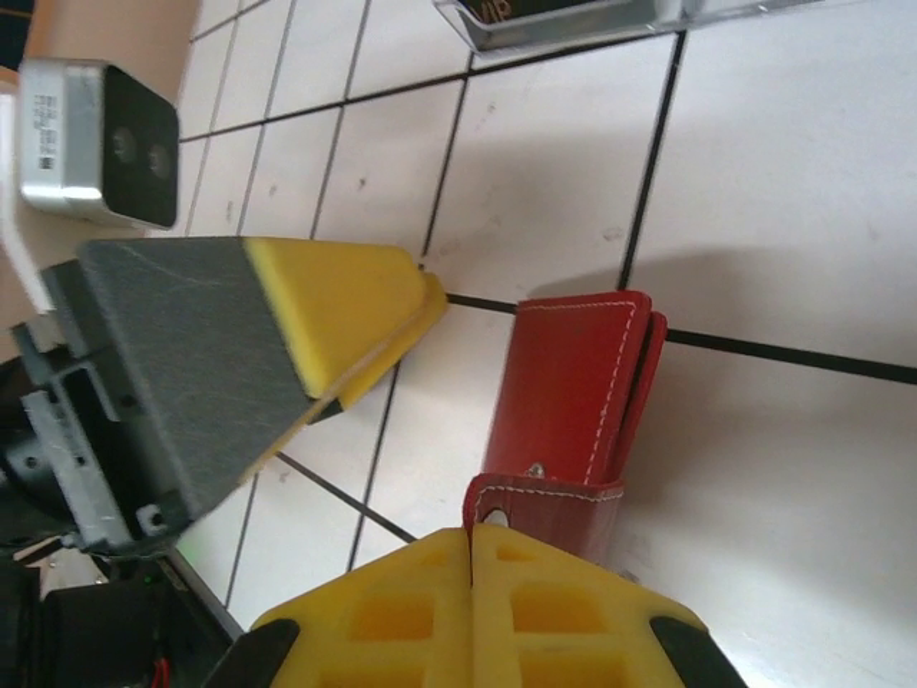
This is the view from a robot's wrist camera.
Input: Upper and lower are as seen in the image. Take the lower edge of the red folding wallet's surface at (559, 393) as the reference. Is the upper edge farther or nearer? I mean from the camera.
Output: Farther
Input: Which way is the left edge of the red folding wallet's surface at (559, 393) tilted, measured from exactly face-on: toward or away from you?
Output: Away
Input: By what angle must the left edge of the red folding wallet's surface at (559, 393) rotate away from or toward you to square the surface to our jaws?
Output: Turn it toward me by 62°
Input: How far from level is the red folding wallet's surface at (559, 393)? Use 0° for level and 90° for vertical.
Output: 25°
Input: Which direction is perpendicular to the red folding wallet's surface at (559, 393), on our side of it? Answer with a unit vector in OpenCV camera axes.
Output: [-0.89, -0.28, -0.35]
